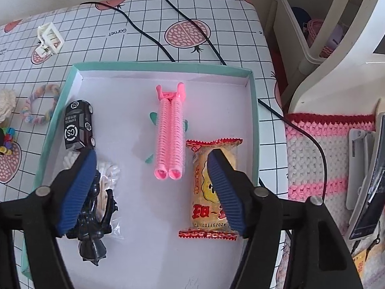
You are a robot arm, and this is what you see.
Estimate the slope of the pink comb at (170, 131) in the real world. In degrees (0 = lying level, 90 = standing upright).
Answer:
15 degrees
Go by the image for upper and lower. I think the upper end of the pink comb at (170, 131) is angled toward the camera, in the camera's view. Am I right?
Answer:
no
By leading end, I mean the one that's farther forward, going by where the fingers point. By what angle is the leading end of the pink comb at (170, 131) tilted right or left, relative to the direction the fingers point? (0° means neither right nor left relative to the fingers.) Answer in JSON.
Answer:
{"direction": "right", "degrees": 5}
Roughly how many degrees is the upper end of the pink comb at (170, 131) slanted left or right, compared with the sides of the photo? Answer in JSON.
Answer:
{"direction": "right", "degrees": 1}
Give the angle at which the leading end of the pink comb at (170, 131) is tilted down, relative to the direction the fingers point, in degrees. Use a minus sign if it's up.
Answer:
-32
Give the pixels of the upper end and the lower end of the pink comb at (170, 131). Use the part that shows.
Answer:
(170, 82) and (168, 179)
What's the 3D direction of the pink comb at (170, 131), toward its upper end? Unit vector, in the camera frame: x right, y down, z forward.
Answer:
[-0.05, -0.87, 0.50]
